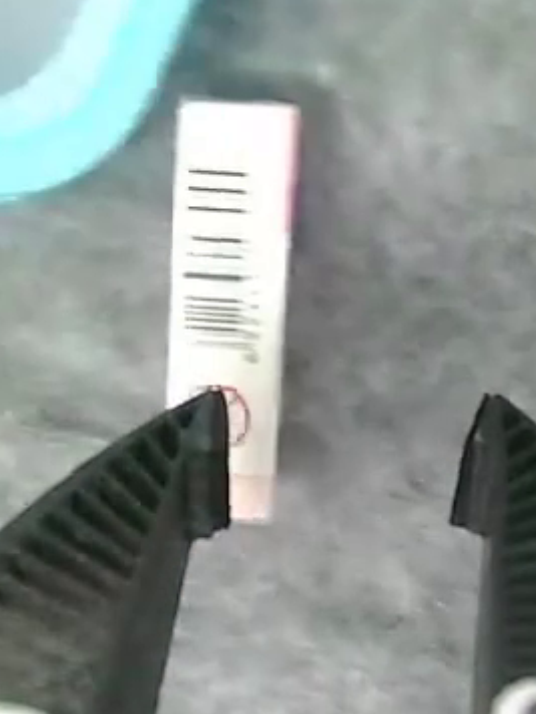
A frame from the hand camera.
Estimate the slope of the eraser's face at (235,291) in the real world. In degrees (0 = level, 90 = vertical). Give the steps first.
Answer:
Normal (right, down, forward): [-0.07, 0.32, -0.94]
Up: [-0.02, 0.24, -0.97]
Result: 6°
